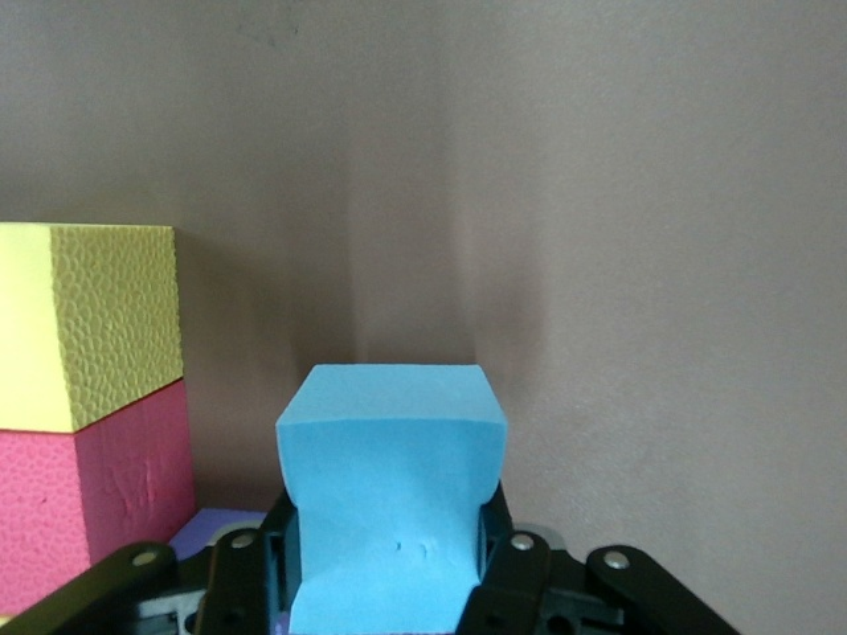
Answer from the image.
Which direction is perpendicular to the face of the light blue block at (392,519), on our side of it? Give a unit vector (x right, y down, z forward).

(0.05, 0.13, -0.99)

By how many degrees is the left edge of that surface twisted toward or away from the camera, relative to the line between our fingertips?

Toward by 3 deg.

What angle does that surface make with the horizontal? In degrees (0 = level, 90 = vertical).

10 deg.

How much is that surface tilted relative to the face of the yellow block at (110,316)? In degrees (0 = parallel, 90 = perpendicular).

81 deg.

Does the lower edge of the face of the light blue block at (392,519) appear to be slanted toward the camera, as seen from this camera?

No.

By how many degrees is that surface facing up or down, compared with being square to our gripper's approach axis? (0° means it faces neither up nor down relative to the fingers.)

Down by 3 deg.

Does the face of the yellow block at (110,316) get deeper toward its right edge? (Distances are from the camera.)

Yes.

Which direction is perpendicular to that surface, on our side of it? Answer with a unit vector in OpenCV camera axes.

(0.99, 0.03, -0.10)

